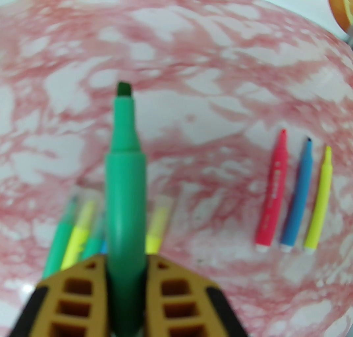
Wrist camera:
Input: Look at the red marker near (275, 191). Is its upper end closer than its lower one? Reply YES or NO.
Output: NO
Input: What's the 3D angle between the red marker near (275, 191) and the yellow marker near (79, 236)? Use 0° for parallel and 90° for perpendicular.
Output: 4 degrees
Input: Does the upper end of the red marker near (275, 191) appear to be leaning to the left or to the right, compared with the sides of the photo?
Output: To the right
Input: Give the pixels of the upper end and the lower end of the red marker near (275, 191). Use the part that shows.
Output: (282, 129) and (260, 251)
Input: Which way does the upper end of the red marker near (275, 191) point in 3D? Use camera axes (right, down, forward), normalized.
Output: x=0.27, y=-0.94, z=0.22
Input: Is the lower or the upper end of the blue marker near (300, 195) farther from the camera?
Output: The upper end
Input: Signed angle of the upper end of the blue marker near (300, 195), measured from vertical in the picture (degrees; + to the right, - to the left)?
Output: 12
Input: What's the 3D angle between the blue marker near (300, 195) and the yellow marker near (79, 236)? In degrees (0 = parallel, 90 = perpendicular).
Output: 6 degrees
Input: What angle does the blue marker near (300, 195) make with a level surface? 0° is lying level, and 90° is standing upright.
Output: 1 degree
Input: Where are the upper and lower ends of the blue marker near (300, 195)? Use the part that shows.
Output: (309, 137) and (284, 251)
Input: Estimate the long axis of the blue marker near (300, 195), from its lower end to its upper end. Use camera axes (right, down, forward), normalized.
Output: x=0.36, y=-0.90, z=0.24
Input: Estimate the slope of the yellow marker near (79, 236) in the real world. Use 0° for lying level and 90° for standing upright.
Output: 4 degrees
